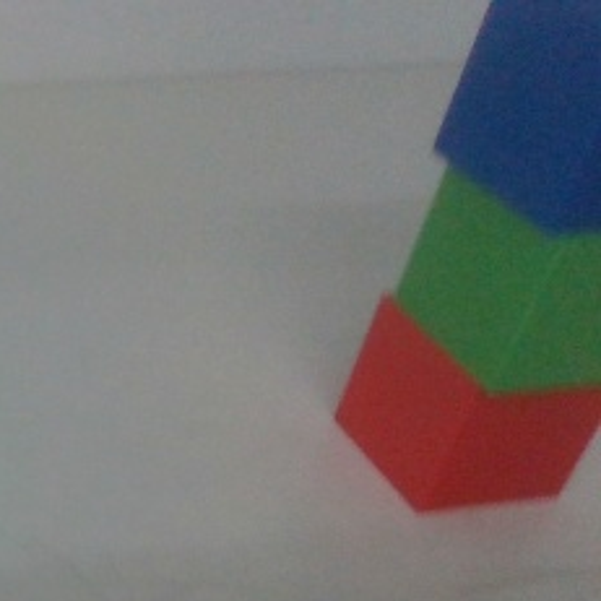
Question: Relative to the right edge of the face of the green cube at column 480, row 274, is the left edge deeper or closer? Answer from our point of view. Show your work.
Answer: Normal (right, down, forward): (-0.81, 0.15, -0.57)
Result: deeper

